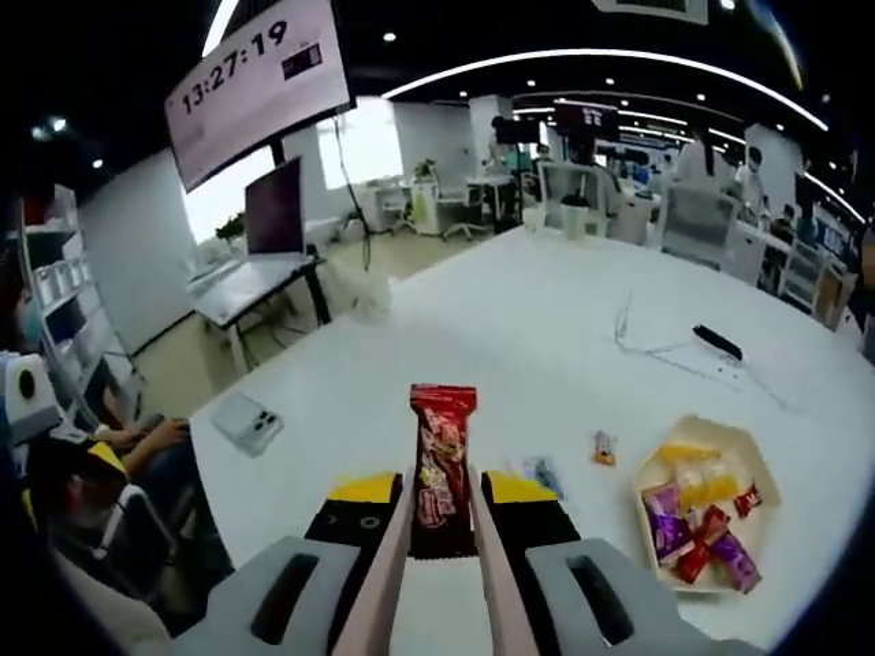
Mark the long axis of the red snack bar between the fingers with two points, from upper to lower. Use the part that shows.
<442, 385> and <441, 559>
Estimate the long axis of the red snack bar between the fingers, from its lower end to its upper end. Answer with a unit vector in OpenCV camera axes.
x=0.02, y=-0.69, z=0.72
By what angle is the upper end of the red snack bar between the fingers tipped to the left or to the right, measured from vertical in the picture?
1° right
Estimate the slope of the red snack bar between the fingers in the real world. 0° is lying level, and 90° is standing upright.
10°
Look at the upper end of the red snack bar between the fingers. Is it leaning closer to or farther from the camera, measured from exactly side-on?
farther
